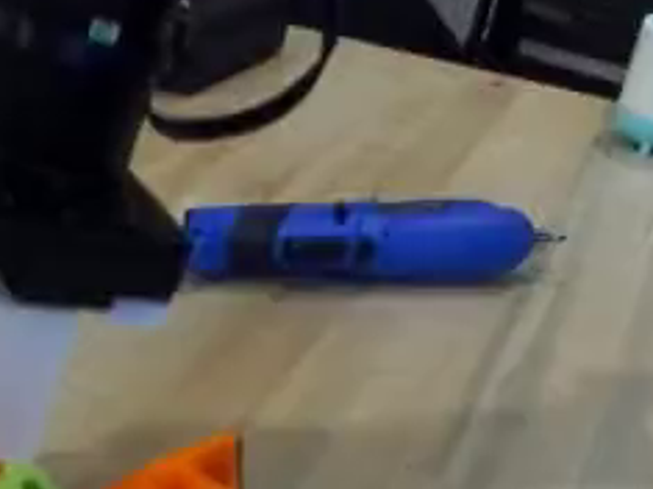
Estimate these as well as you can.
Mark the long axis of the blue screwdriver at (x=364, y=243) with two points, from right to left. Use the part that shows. (x=551, y=242) and (x=185, y=244)
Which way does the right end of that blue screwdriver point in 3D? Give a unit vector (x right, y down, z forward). (0.99, 0.00, 0.17)
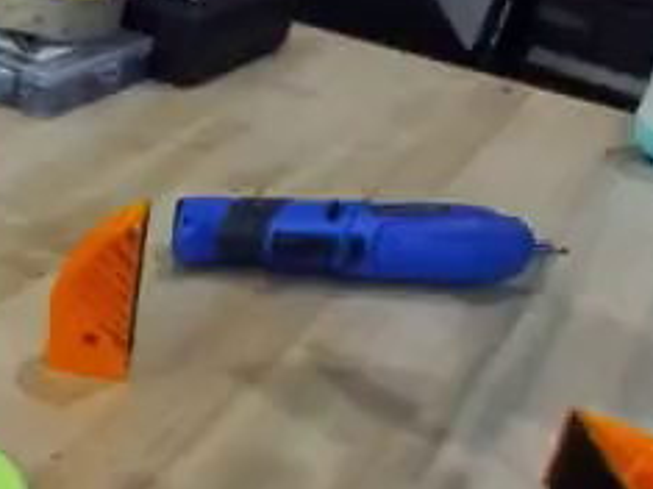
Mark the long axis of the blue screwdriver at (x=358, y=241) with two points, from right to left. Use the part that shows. (x=561, y=256) and (x=173, y=227)
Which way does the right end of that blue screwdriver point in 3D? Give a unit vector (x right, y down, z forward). (0.98, 0.09, 0.18)
